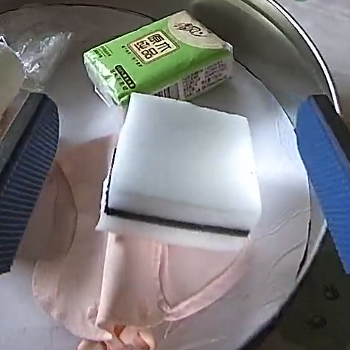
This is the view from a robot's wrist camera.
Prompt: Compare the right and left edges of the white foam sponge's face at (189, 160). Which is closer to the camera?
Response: the left edge

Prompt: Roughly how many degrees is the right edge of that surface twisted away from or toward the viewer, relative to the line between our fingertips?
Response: 13 degrees away from the viewer

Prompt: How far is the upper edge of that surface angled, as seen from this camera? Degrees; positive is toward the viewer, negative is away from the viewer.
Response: -39

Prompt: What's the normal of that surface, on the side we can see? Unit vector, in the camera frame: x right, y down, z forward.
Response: x=0.23, y=-0.58, z=-0.78

